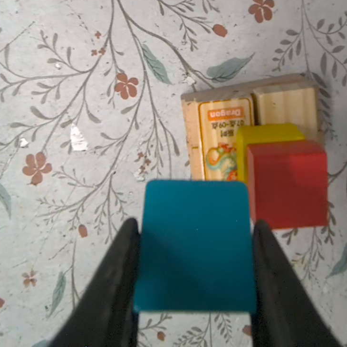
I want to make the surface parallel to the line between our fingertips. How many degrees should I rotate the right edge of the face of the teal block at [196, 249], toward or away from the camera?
turn it 1 degree toward the camera
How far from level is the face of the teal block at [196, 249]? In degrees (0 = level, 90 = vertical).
34 degrees
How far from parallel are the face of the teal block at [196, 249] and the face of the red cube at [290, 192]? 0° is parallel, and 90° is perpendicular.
35 degrees
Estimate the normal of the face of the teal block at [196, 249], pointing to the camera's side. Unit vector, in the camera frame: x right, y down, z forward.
[-0.05, -0.18, -0.98]
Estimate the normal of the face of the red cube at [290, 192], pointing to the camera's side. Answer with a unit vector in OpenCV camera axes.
[-0.05, 0.41, -0.91]
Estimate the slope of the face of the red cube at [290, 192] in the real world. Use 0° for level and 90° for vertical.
2 degrees
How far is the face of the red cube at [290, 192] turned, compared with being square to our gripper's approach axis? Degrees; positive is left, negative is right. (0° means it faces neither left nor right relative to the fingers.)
0
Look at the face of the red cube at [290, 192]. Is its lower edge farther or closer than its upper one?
farther
